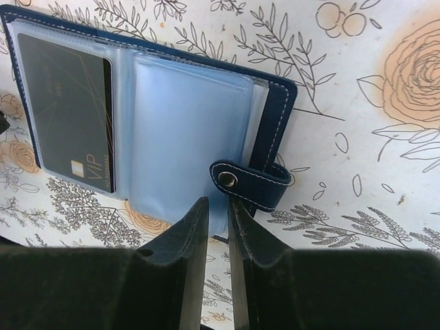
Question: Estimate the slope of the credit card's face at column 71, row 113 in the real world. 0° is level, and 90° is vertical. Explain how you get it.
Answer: Normal (right, down, forward): (-0.29, 0.48, -0.83)
Up: (-0.29, 0.46, -0.84)
Result: 1 degree

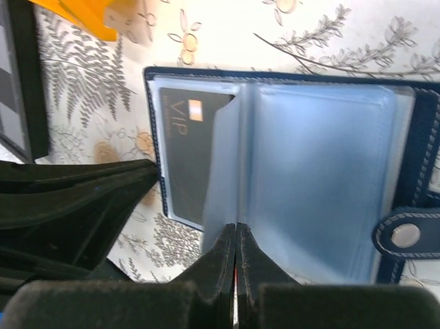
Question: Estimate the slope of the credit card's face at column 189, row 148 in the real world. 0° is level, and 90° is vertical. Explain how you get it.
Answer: Normal (right, down, forward): (-0.59, 0.28, -0.76)
Up: (-0.60, 0.29, -0.75)
Result: 1 degree

